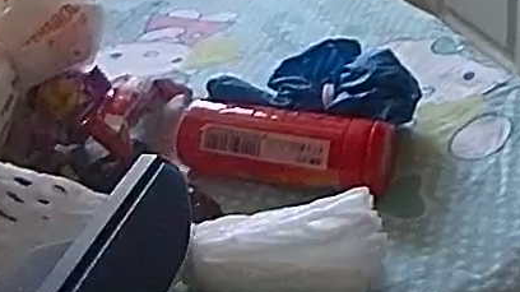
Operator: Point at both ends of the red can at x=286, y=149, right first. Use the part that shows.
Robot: x=397, y=156 and x=175, y=138
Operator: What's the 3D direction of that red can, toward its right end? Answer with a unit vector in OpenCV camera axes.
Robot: (0.94, 0.07, -0.33)
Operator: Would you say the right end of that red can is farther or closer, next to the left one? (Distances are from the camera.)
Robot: Closer
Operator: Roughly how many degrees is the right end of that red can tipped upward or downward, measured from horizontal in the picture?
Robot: Down by 5 degrees
